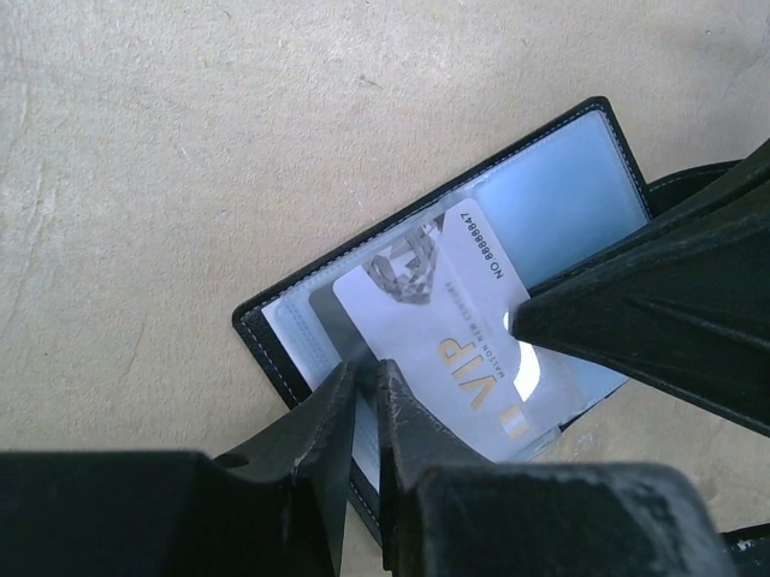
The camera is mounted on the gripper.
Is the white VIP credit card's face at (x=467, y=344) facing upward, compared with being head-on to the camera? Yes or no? No.
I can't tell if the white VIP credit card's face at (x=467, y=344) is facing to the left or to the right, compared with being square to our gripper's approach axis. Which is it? To the right.
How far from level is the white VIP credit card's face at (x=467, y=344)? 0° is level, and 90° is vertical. 3 degrees.
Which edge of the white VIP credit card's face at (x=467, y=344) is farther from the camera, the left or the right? The right edge.
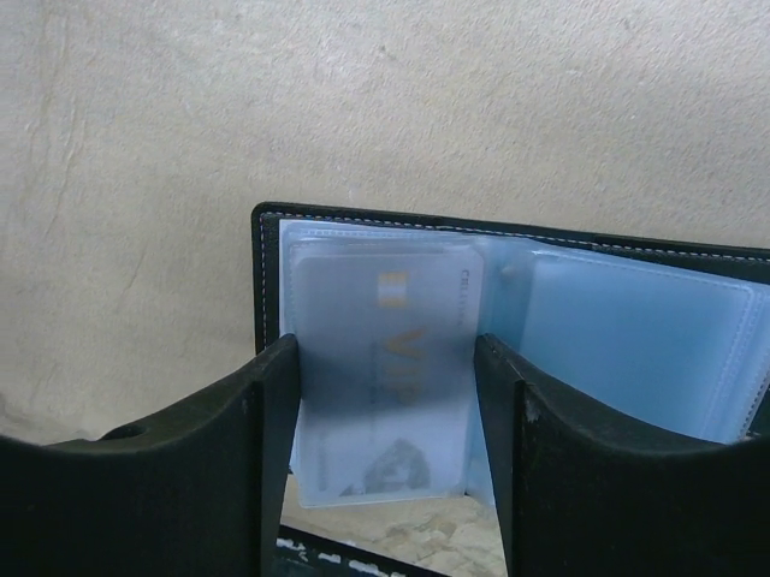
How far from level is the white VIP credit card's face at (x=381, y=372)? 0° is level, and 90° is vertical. 15 degrees.
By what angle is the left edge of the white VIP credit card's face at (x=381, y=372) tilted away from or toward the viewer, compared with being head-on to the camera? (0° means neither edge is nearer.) 8 degrees toward the viewer.
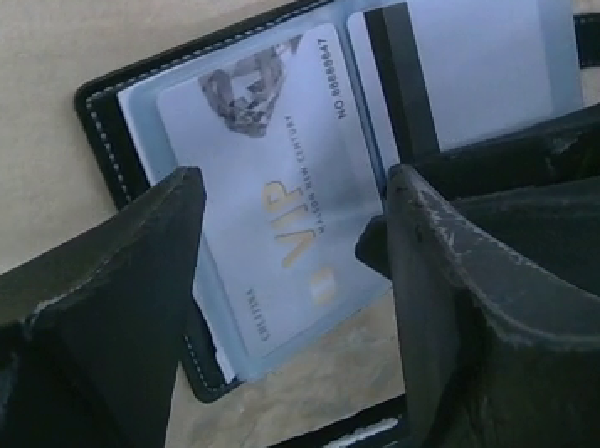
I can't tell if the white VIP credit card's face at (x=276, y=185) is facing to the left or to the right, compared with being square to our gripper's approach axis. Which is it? To the right.
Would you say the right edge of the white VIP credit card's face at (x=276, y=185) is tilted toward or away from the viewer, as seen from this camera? Away from the viewer.
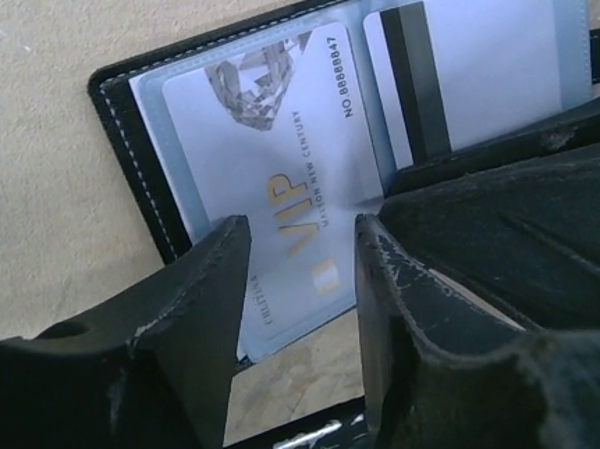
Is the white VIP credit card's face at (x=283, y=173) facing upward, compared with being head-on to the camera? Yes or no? No.
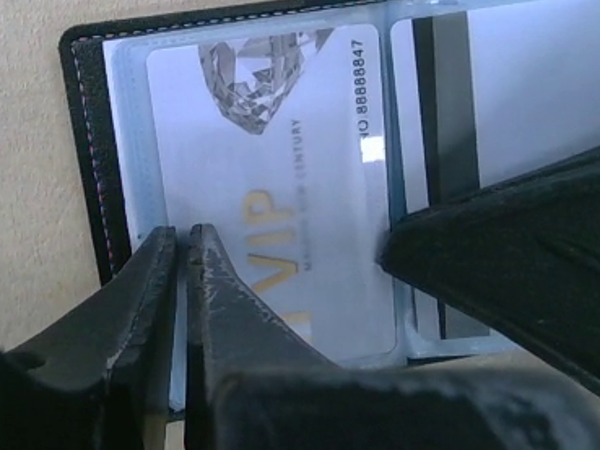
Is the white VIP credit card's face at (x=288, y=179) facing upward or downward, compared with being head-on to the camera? Downward.
